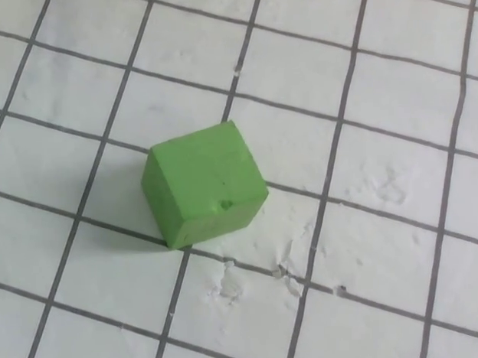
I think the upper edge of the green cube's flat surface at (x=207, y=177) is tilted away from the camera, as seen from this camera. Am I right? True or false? true
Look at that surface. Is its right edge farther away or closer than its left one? farther away
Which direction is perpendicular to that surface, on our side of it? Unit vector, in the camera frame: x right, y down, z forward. x=0.22, y=-0.43, z=-0.87
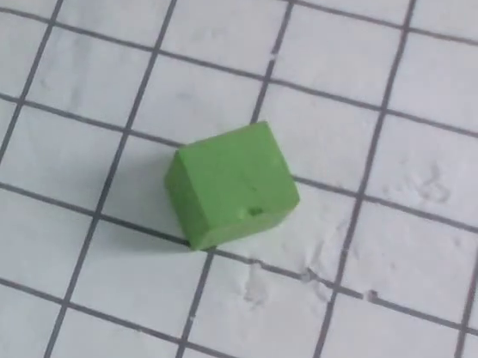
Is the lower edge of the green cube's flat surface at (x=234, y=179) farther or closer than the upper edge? closer
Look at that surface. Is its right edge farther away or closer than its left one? farther away
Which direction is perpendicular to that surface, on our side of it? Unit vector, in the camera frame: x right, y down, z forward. x=0.21, y=-0.33, z=-0.92
